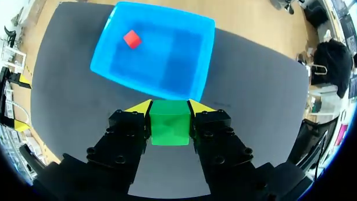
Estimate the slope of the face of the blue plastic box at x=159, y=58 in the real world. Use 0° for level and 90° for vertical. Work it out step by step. Normal (right, down, forward): (0.02, 0.13, -0.99)
Up: (0.02, 0.11, -0.99)
Result: 1°
